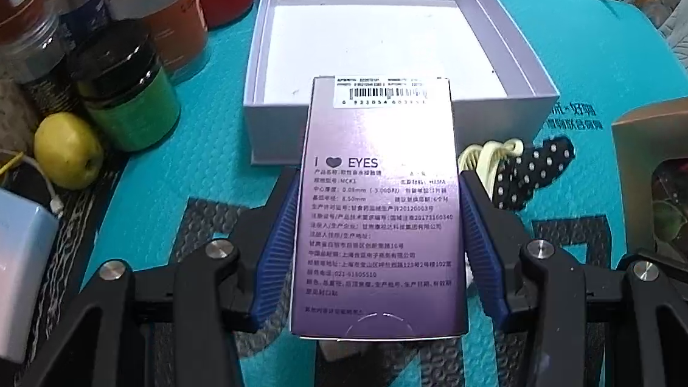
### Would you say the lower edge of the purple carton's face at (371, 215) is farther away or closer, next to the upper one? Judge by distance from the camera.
Closer.

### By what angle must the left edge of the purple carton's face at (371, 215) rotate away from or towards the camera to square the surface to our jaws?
Turn it 2° away from the camera.

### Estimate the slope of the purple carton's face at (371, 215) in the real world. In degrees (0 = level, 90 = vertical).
13°.

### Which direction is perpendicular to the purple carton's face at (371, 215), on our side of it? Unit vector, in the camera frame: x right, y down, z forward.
[-0.03, -0.31, -0.95]

